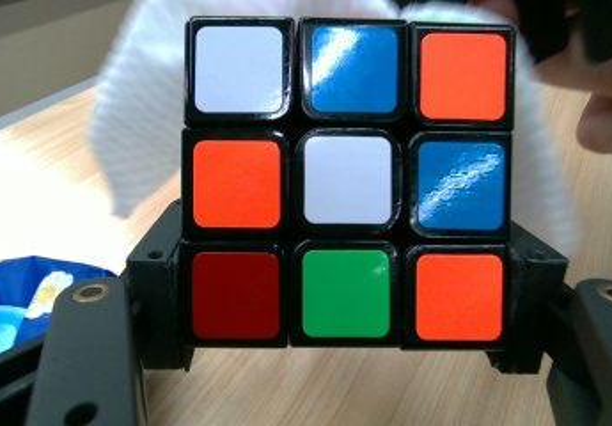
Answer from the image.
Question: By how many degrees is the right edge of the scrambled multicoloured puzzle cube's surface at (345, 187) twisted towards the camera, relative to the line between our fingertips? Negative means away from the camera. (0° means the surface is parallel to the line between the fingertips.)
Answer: 3

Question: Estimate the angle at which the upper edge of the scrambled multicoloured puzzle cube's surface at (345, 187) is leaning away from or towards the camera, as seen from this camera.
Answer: towards the camera by 4°

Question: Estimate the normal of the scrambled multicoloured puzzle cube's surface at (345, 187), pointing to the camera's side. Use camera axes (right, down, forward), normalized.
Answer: x=0.00, y=0.14, z=-0.99

